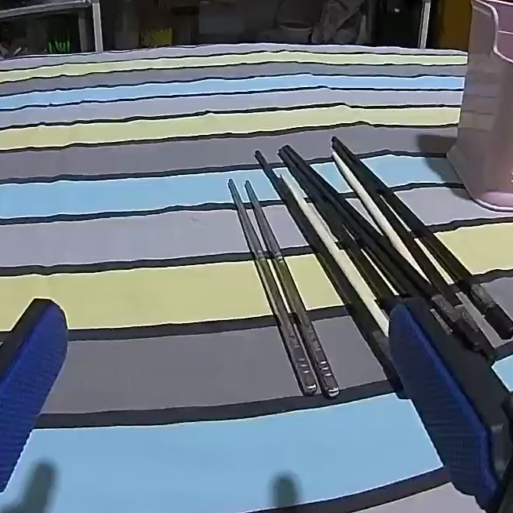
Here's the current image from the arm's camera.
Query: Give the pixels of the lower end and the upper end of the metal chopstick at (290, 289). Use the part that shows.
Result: (334, 395) and (245, 182)
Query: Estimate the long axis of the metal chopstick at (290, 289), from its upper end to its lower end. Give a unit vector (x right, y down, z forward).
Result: (0.23, 0.63, -0.74)
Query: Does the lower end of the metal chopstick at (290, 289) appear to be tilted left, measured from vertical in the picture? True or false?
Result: false
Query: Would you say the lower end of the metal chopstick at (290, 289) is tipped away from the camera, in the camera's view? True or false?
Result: false
